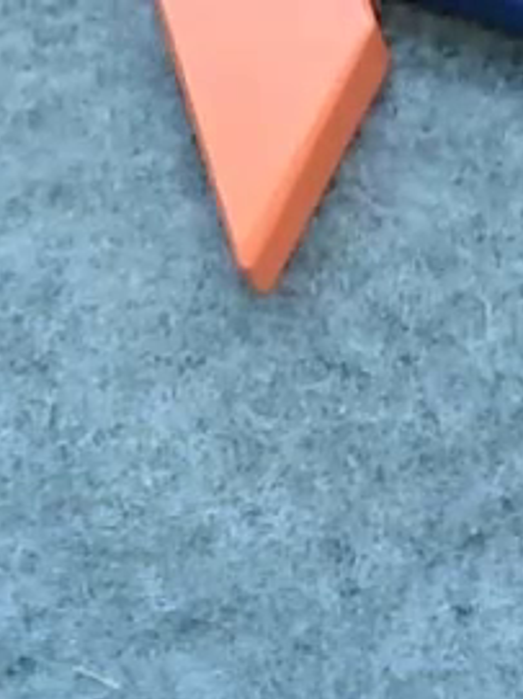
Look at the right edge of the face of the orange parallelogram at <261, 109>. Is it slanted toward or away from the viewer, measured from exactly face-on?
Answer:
Toward
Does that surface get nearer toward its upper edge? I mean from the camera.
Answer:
No
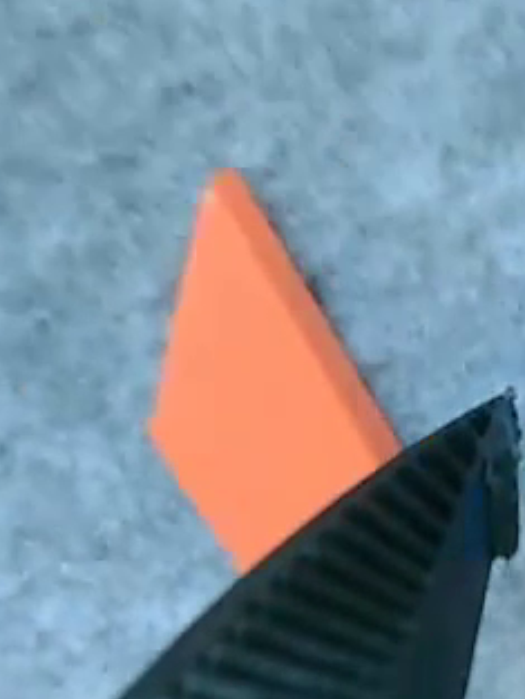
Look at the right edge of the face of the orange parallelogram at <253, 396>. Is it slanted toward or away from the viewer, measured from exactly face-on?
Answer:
Toward
